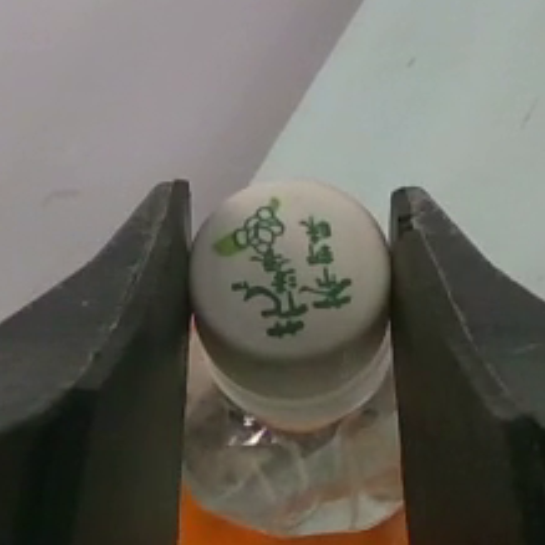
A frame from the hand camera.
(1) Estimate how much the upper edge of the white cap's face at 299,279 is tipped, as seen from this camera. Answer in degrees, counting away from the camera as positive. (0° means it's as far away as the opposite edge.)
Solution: 5
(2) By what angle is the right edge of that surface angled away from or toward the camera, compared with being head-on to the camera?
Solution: toward by 1 deg
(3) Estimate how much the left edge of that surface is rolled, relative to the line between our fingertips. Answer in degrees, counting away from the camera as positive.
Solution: 0
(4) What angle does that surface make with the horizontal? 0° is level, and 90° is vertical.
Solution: 49 deg
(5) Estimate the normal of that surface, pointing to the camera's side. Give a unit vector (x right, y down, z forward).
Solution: [-0.04, -0.09, -1.00]
